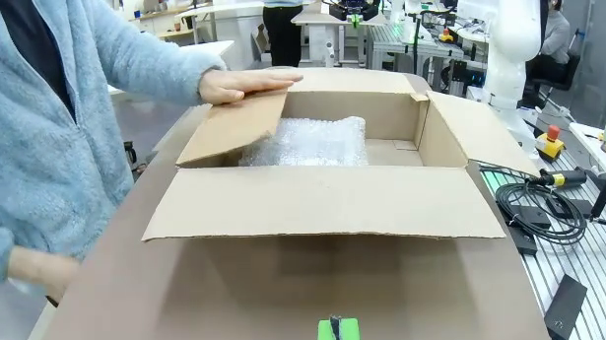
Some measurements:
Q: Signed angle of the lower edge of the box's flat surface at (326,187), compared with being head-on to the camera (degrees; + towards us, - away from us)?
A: 56
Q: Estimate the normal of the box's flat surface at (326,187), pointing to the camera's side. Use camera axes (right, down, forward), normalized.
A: (-0.03, -0.85, -0.52)
